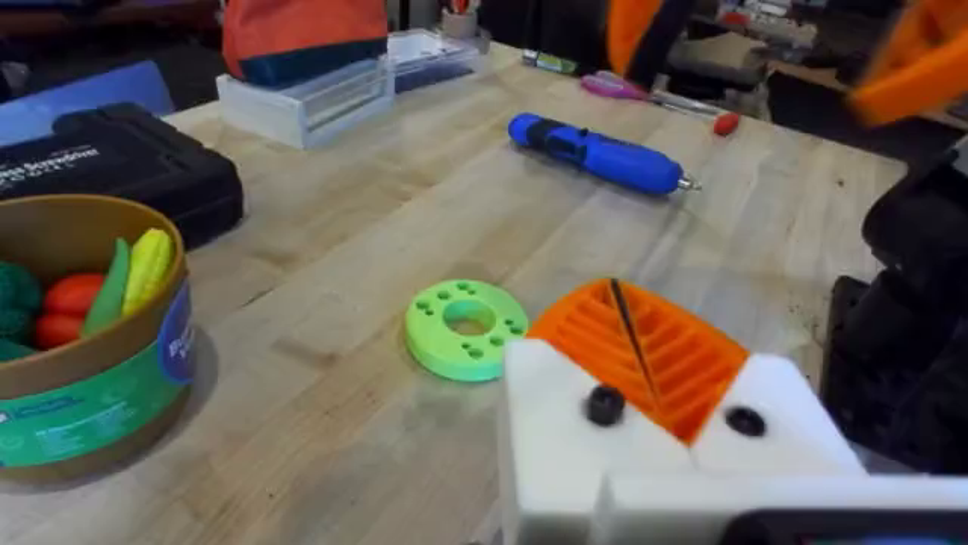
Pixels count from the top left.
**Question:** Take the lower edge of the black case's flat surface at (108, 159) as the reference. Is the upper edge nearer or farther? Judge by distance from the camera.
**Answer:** Farther

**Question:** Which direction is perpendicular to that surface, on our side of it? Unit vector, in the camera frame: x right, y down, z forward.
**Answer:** (0.11, -0.79, -0.61)

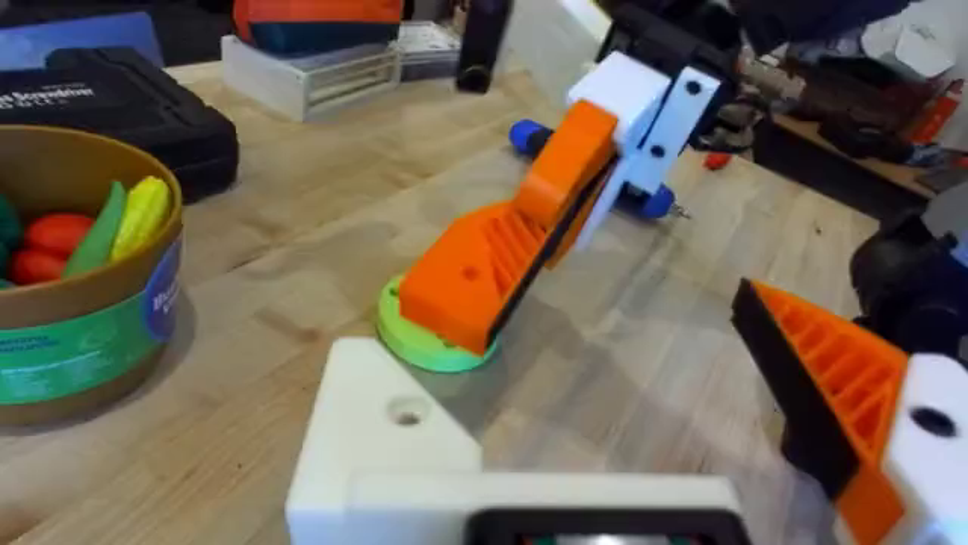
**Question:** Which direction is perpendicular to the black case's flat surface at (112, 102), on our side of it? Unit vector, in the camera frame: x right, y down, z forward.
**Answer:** (0.25, -0.77, -0.59)

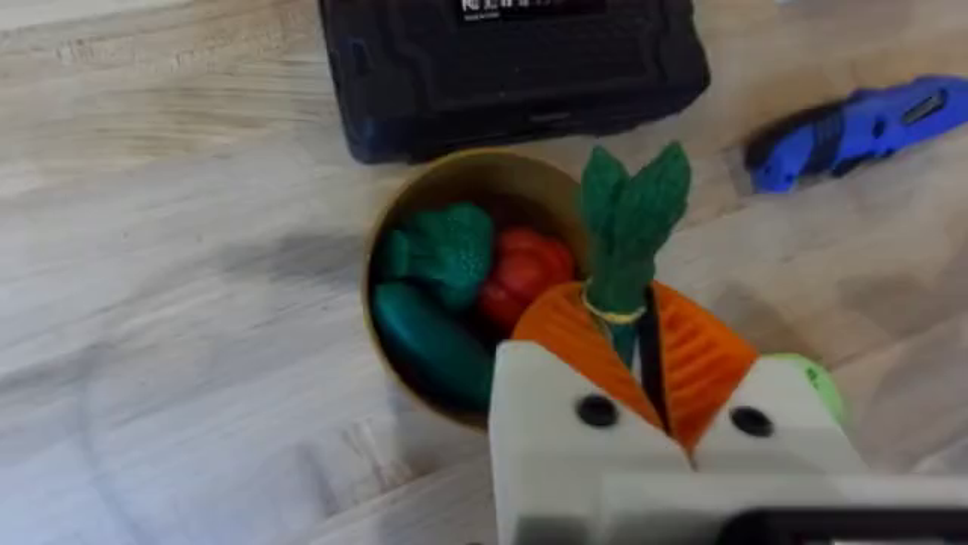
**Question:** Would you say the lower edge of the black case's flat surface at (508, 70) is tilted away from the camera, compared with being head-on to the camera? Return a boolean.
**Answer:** False

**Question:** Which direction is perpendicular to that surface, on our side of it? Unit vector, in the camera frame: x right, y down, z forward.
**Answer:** (0.24, -0.12, -0.96)

